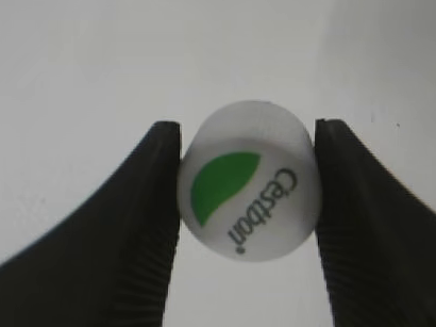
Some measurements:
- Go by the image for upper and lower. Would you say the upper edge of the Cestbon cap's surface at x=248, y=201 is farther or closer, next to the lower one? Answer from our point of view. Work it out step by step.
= Normal (right, down, forward): (-0.11, 0.54, -0.83)
Result: Closer
